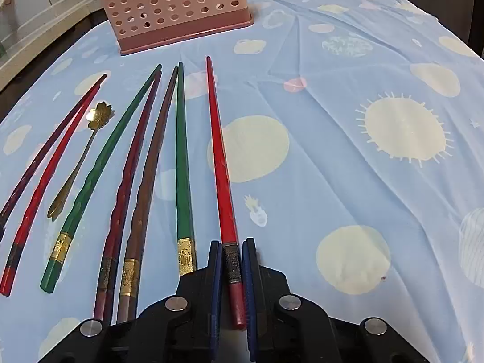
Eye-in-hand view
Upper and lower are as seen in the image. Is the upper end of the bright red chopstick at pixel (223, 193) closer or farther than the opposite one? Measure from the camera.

Farther.

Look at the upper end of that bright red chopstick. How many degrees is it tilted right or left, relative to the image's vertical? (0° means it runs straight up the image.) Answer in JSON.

{"direction": "left", "degrees": 7}

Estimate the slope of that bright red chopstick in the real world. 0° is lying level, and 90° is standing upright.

2 degrees.

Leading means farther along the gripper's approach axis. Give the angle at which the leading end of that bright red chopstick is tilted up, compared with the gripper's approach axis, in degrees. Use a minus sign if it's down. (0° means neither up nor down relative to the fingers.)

34

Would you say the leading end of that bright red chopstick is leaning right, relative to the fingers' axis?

Nope.

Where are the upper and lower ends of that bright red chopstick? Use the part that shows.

(208, 56) and (241, 329)

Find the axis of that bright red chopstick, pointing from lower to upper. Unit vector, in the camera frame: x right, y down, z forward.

(-0.14, -0.74, 0.66)

